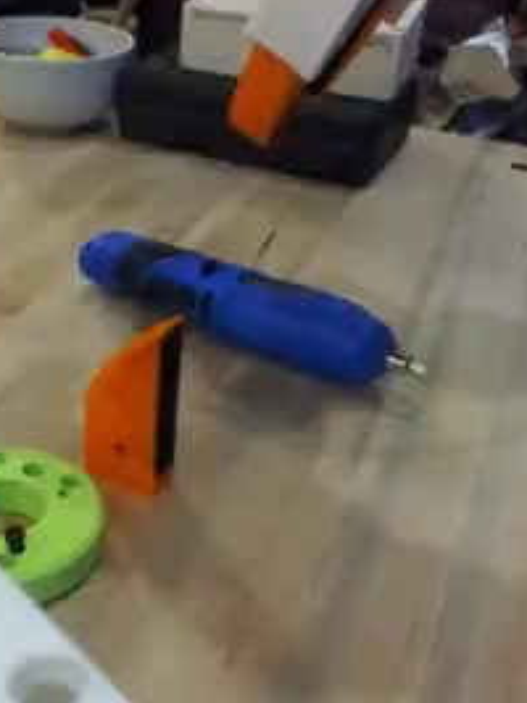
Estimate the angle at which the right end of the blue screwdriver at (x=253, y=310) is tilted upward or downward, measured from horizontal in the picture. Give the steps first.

Ends: right (x=424, y=378); left (x=84, y=242)
Result: 22° downward

